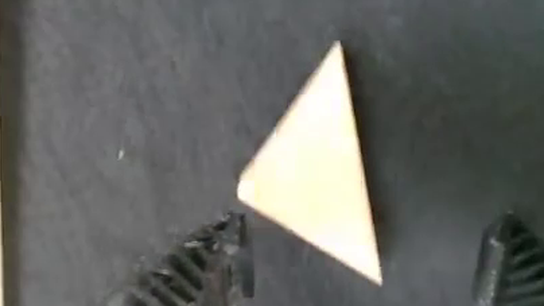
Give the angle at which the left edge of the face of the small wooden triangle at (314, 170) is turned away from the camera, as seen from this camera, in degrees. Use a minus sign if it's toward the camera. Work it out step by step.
Normal (right, down, forward): (-0.12, 0.41, -0.90)
Result: 3
